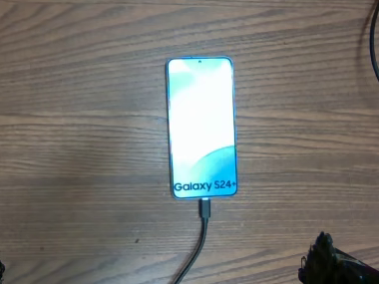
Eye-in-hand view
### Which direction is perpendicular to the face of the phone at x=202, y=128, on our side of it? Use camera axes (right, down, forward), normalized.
[0.16, 0.00, -0.99]

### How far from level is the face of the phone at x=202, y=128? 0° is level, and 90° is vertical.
2 degrees

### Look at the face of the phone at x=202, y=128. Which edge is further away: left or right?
right

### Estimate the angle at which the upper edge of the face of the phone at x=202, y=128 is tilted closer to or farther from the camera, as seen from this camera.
3 degrees farther

